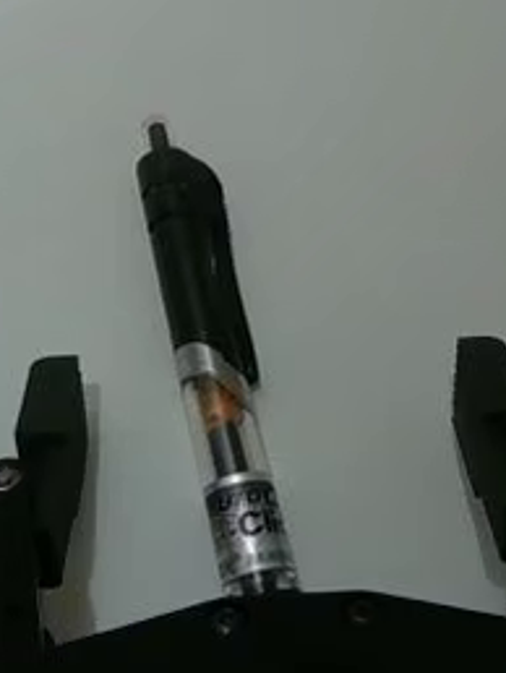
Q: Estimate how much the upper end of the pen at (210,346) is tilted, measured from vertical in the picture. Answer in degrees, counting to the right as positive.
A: -11
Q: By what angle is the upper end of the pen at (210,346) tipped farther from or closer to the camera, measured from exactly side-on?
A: 23 degrees farther
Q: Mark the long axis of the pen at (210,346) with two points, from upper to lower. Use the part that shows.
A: (166,119) and (259,597)
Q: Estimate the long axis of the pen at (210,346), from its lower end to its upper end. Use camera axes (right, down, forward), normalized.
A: (-0.21, -0.91, 0.37)
